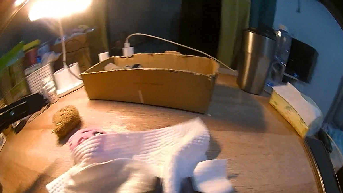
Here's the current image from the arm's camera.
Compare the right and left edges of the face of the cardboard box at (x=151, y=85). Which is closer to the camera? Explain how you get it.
Normal (right, down, forward): (-0.29, 0.57, -0.77)
Result: right
